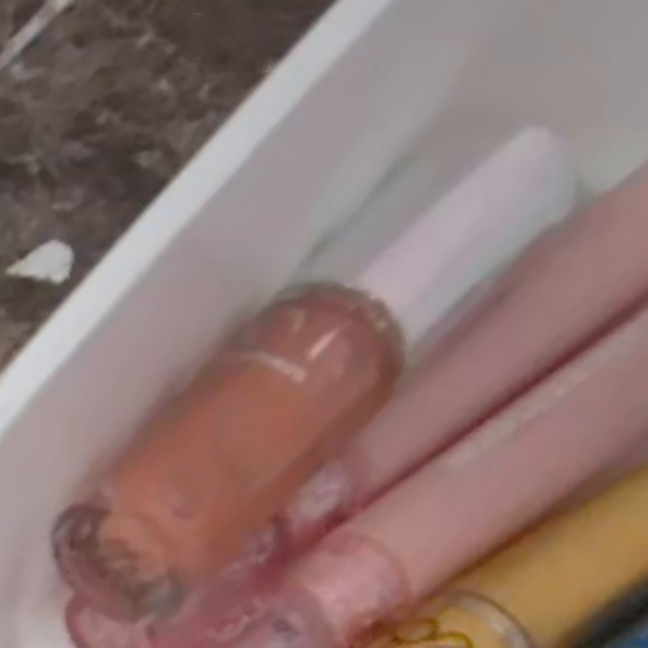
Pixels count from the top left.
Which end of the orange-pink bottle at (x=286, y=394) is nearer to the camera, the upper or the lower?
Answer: lower
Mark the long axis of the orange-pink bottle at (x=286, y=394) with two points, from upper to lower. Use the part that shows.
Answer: (x=534, y=122) and (x=93, y=606)
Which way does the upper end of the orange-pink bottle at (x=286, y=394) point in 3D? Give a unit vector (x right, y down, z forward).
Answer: (0.49, -0.60, 0.63)
